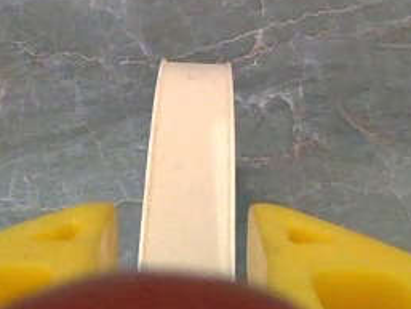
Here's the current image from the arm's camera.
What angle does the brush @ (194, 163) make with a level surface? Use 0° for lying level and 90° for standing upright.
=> 8°.
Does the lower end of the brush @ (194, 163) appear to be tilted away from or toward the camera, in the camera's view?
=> Toward.
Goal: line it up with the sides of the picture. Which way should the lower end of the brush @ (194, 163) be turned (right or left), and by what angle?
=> Turn it 4° right.
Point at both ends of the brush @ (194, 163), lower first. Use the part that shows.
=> (186, 272) and (201, 61)
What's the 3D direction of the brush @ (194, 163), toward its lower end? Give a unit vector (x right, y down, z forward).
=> (-0.06, 0.94, -0.35)
